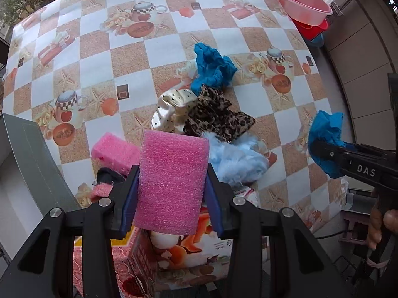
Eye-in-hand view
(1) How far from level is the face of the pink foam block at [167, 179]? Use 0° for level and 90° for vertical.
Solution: 3 deg.
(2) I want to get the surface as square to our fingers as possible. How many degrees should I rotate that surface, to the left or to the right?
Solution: Turn it left by 3 deg.
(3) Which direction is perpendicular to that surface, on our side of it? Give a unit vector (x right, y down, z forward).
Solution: x=0.23, y=0.02, z=-0.97
